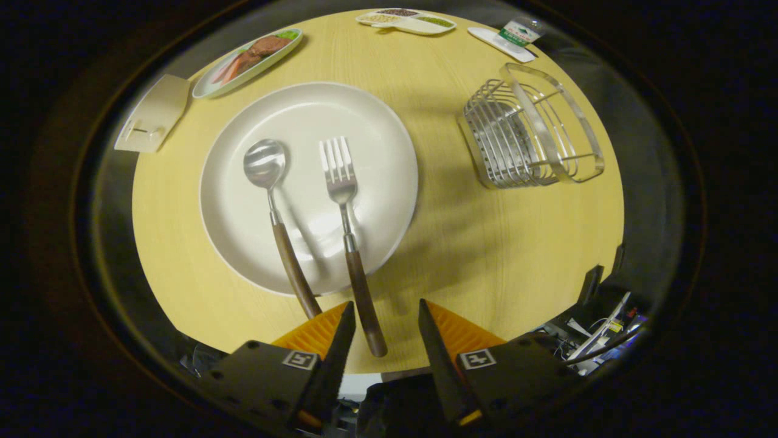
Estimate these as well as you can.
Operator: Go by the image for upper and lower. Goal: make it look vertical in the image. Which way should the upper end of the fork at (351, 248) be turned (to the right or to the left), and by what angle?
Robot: Turn it to the right by 12 degrees.
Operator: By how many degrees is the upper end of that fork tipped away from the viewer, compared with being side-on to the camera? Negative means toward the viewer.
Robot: 12
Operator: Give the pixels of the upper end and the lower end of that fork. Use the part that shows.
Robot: (335, 137) and (380, 356)
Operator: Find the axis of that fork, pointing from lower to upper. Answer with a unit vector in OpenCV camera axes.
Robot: x=-0.20, y=-0.94, z=0.26
